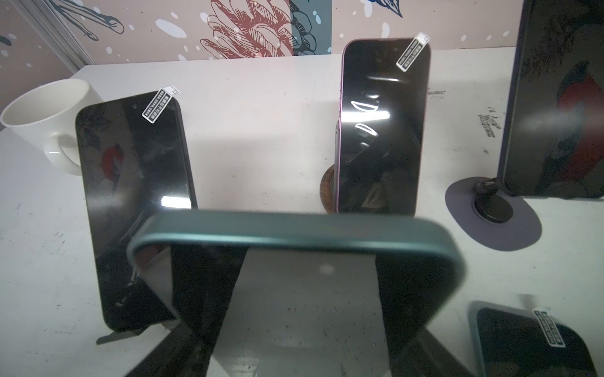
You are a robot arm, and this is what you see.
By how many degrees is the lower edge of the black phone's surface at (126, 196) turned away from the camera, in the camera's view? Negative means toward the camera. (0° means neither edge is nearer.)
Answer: -2
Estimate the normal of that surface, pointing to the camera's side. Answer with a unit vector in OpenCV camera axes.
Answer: [0.01, -0.05, -1.00]
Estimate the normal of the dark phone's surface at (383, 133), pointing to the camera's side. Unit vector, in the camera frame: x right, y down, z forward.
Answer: [-0.07, 0.18, -0.98]
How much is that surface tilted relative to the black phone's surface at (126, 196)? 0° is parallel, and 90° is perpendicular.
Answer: 14 deg
